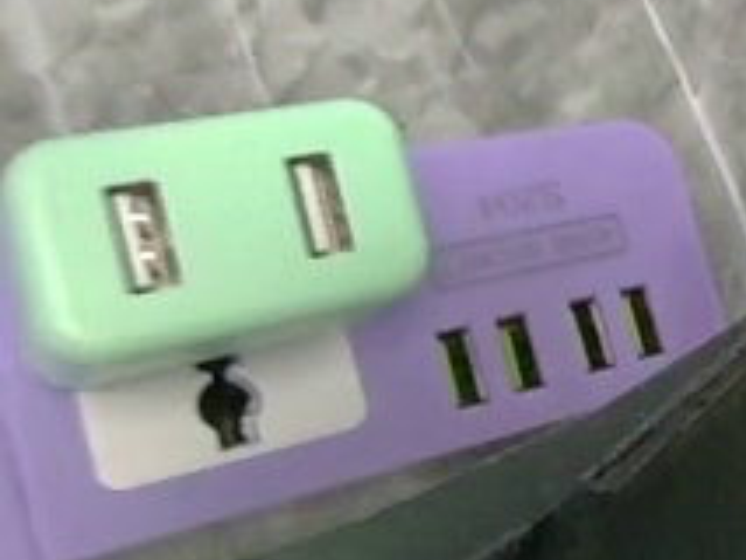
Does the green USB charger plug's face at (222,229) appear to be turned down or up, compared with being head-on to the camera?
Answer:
Up
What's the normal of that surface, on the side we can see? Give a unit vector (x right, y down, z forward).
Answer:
[0.19, -0.11, -0.97]
